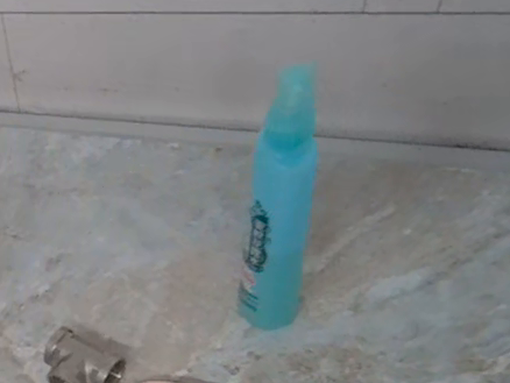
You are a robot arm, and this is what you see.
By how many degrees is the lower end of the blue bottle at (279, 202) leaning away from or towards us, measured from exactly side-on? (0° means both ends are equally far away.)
47 degrees away

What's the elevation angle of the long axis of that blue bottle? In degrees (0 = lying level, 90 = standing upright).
86 degrees

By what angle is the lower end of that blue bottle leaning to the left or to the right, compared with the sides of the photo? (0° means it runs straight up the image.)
7 degrees left

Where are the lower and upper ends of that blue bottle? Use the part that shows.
(265, 328) and (296, 65)

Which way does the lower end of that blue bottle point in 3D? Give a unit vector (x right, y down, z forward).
(0.00, 0.71, 0.71)

